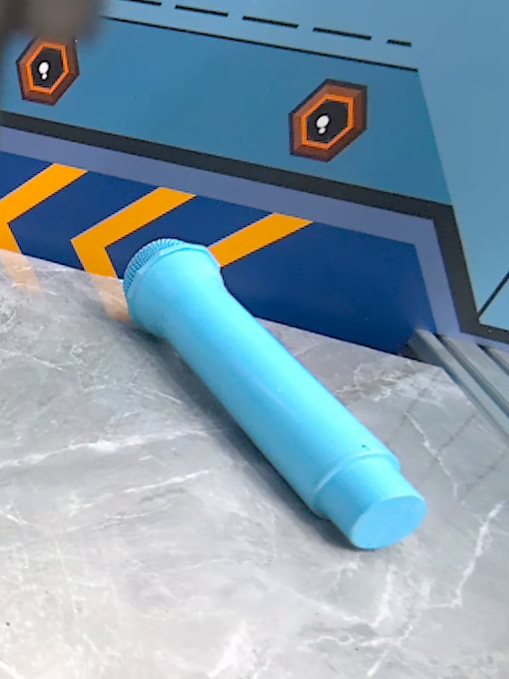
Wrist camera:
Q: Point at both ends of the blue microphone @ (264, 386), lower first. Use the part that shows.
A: (400, 541) and (143, 246)
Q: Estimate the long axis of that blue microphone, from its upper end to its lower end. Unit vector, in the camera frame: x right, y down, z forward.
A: x=0.43, y=0.48, z=-0.76
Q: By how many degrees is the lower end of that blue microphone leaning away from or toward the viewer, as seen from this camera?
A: toward by 50°
